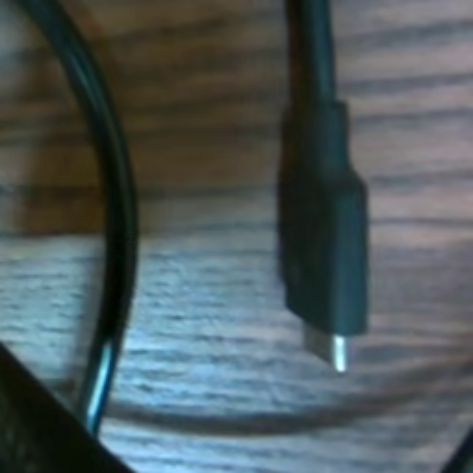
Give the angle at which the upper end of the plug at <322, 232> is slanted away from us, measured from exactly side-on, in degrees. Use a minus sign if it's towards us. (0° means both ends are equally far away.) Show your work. Ends: upper <314, 102>; lower <332, 371>
Axis, lower to upper (right, down, forward): x=-0.04, y=-0.94, z=-0.33
Result: -20
